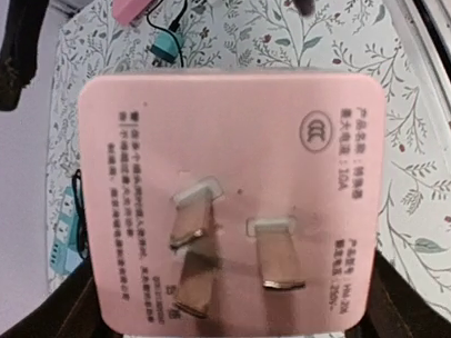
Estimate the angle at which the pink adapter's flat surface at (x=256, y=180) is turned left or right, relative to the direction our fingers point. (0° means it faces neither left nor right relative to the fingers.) right by 1 degree
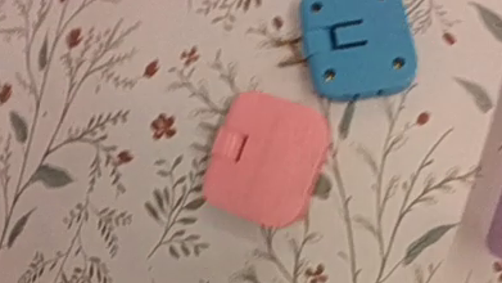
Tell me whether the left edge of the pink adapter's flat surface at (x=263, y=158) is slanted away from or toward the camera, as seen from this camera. away from the camera
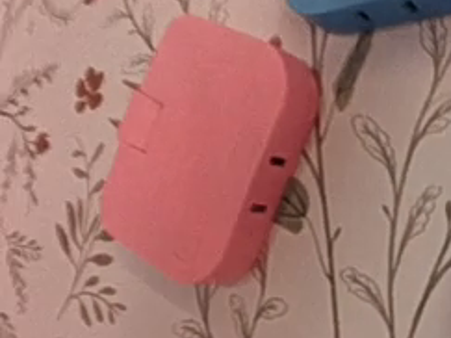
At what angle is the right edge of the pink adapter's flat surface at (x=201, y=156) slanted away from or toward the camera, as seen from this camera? toward the camera by 42 degrees
